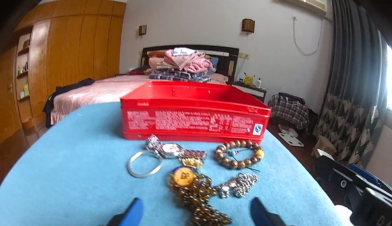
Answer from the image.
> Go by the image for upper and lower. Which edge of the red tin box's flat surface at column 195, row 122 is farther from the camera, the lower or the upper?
the lower edge
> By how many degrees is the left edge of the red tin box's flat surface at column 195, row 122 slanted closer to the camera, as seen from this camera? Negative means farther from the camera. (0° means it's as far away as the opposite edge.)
5
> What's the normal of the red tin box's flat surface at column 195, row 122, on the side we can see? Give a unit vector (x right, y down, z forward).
[0.08, 0.30, -0.95]
